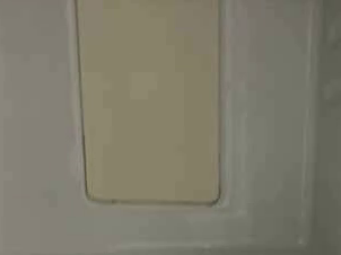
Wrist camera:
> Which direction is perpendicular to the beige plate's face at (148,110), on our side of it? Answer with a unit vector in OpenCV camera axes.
(0.01, 0.01, -1.00)
